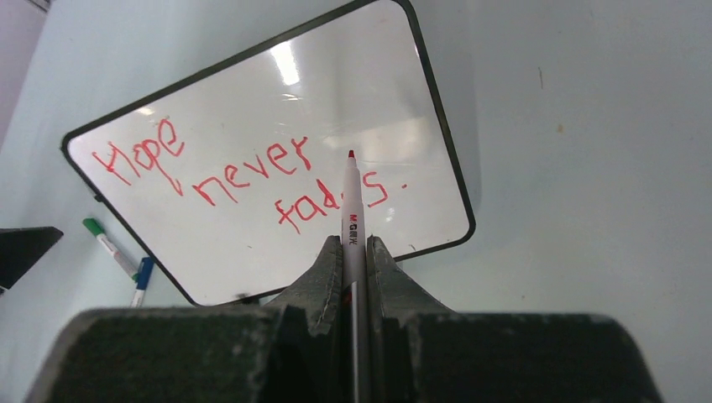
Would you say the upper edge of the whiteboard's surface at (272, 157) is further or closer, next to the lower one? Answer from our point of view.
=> closer
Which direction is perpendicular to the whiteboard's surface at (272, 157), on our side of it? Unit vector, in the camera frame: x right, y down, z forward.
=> [-0.07, 0.49, -0.87]
